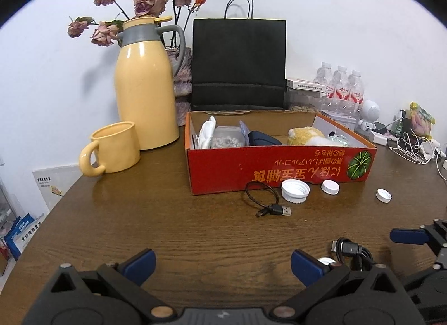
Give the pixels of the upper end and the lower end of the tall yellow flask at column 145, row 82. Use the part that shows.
column 138, row 17 and column 157, row 148
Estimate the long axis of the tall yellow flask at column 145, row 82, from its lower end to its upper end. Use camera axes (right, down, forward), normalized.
x=-0.10, y=-0.94, z=-0.34
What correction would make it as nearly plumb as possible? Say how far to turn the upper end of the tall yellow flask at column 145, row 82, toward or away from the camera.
turn it toward the camera by 8°
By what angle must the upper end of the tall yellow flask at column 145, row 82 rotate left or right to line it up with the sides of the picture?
turn it right by 8°
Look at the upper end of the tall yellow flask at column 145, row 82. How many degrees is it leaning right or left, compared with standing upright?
left by 2°
